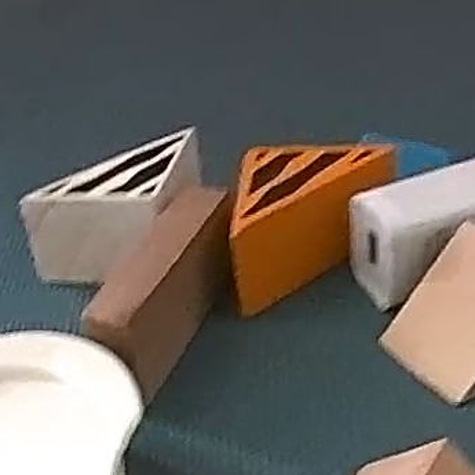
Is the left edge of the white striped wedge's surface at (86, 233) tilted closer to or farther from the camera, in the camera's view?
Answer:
farther
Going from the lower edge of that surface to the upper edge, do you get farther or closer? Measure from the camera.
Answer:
closer
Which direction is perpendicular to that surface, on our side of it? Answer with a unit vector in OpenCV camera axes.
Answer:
[-0.25, 0.56, -0.79]
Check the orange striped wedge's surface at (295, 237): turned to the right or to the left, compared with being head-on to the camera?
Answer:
right
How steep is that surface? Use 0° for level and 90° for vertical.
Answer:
89 deg
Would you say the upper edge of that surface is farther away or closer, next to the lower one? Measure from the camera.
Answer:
closer
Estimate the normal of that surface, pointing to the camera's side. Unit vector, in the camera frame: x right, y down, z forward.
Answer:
[0.62, 0.38, -0.69]
